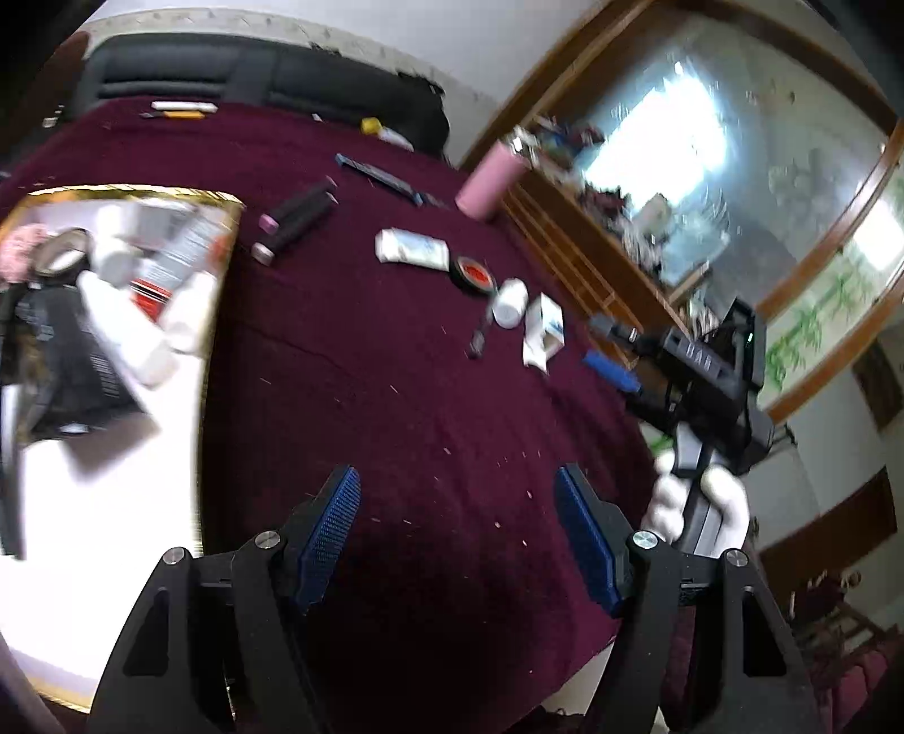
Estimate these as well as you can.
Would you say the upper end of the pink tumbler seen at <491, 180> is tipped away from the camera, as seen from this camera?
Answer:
No.
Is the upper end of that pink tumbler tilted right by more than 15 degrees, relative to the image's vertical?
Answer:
Yes.
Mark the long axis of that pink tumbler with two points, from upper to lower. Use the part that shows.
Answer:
<516, 147> and <466, 214>
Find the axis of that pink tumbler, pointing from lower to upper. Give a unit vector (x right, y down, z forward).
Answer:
x=0.52, y=-0.59, z=-0.62
